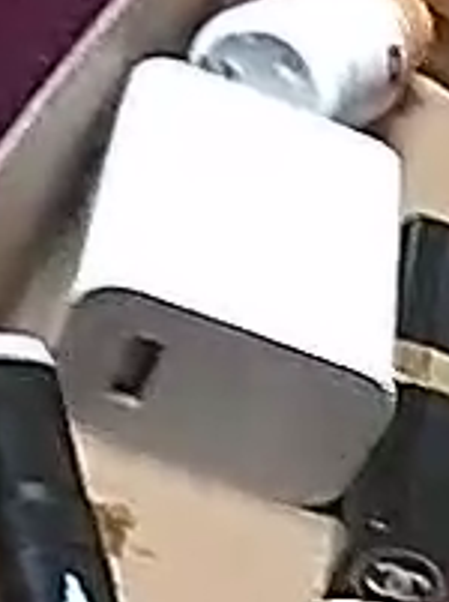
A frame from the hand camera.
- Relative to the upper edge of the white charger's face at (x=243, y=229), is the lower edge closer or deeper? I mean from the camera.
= closer
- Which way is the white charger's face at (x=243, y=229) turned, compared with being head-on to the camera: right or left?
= right
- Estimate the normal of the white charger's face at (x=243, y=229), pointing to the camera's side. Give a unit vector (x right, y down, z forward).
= [0.41, -0.67, -0.61]
